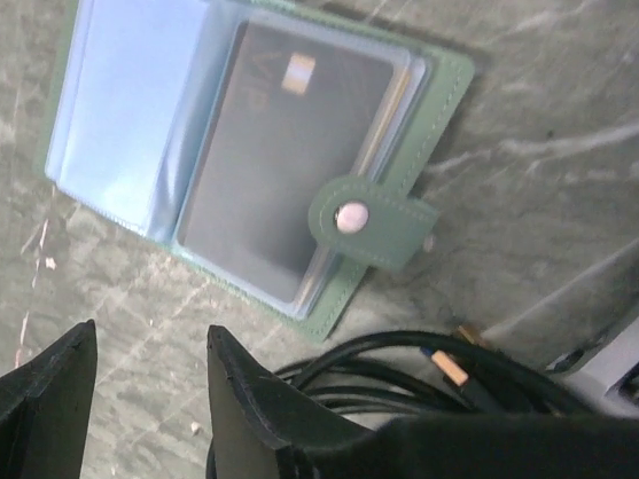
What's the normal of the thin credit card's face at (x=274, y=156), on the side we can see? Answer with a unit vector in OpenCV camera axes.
x=-0.28, y=0.19, z=-0.94
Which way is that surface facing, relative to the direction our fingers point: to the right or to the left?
to the left
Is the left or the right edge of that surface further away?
the left edge
